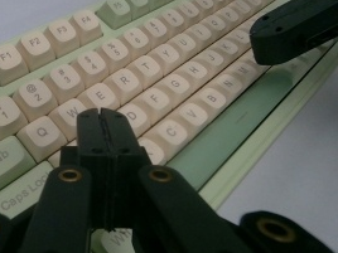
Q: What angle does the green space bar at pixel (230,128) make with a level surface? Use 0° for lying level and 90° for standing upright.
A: 1°
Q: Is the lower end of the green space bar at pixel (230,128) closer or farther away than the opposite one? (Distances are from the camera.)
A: closer
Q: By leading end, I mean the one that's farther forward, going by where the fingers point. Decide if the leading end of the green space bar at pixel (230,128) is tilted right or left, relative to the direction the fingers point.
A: right
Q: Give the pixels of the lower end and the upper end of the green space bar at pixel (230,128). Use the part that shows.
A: (181,177) and (287,71)
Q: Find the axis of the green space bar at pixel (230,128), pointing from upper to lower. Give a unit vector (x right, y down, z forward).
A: (-0.58, 0.52, -0.63)
